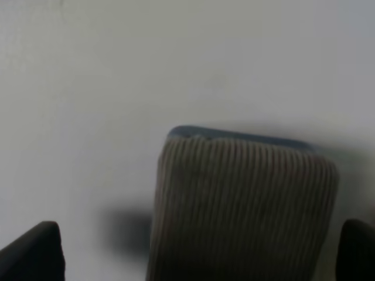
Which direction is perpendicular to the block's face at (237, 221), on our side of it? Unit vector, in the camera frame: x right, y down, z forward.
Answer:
x=0.00, y=0.23, z=-0.97
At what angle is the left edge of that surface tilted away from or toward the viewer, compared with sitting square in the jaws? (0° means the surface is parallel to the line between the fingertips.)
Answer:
away from the viewer by 2 degrees
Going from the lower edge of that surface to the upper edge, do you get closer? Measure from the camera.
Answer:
yes
